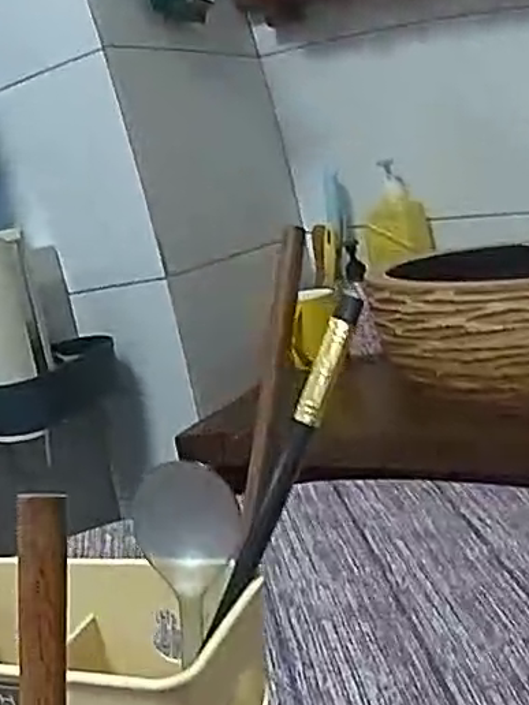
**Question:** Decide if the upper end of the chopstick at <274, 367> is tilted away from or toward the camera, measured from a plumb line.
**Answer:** away

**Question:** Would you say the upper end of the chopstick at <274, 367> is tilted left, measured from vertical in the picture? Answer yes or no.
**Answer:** no

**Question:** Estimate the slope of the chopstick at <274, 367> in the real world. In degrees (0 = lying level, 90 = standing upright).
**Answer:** 61 deg

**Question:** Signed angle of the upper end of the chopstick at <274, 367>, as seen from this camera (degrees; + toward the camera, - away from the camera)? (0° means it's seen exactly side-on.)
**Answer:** -9

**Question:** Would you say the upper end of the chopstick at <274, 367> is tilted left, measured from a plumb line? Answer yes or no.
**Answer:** no

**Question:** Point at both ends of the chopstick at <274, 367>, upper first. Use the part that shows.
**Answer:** <295, 225> and <249, 509>

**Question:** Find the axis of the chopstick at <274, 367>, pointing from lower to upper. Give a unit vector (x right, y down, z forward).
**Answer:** [0.17, -0.97, 0.17]

